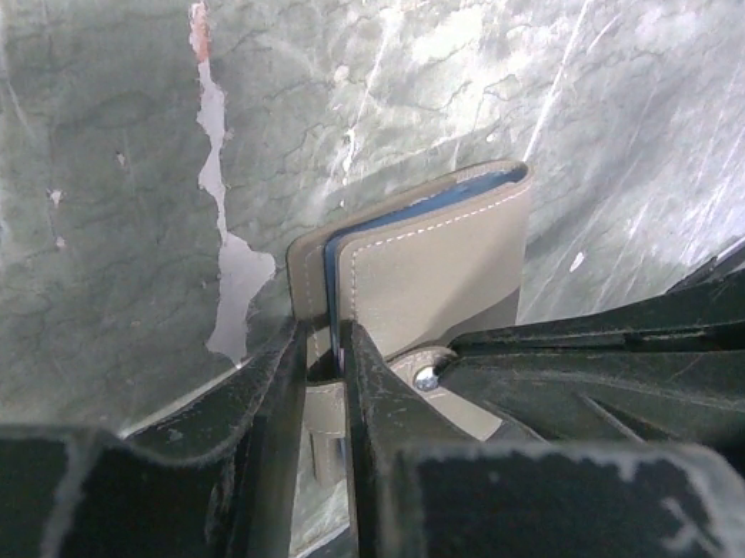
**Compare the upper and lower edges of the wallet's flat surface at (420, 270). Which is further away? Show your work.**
Normal (right, down, forward): [0.51, 0.43, -0.75]
Result: the lower edge

